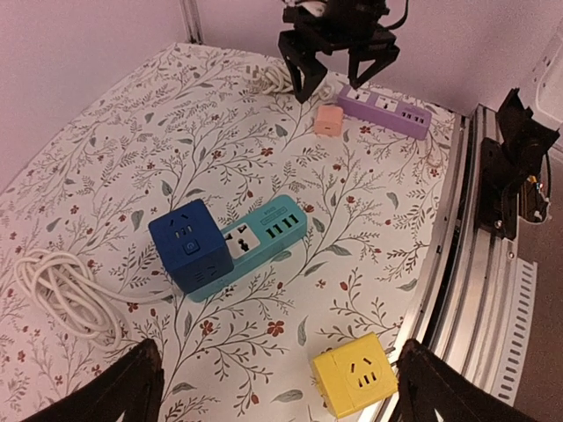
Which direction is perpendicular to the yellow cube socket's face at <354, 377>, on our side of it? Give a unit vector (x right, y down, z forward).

(-0.06, -0.55, -0.83)

